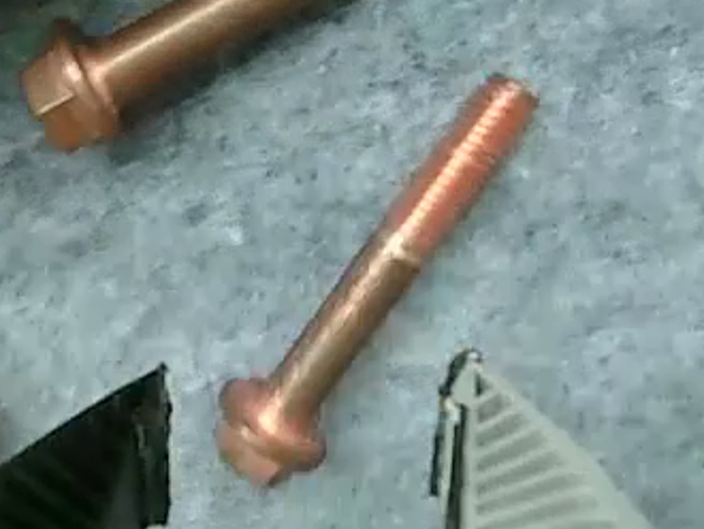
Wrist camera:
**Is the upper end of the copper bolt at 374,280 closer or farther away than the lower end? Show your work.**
Ends: upper 517,81; lower 238,471
Axis, lower to upper (right, down, forward): (0.55, -0.79, -0.28)
Result: Closer.

